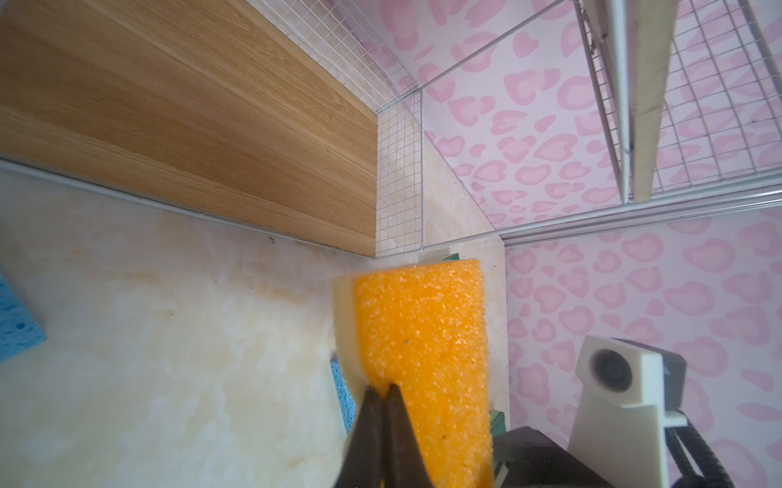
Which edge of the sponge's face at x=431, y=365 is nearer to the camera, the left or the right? Left.
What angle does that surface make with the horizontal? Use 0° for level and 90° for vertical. 21°.
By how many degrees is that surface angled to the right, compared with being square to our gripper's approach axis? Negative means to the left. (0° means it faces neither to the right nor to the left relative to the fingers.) 33
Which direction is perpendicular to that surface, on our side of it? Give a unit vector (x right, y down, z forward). (0.53, -0.07, -0.84)
